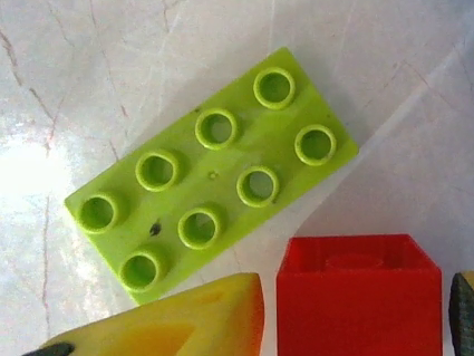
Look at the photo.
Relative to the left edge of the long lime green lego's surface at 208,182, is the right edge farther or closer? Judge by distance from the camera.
Closer.
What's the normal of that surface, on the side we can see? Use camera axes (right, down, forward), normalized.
(-0.19, 0.09, -0.98)
